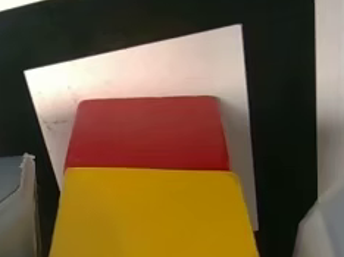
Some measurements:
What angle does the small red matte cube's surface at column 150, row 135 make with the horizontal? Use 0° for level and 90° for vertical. 88°.
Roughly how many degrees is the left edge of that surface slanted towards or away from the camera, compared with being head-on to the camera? 2° away.
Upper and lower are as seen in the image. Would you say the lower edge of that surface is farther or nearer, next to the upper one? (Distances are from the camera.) Nearer.
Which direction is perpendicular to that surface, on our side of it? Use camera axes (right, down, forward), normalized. (0.00, -0.90, -0.43)
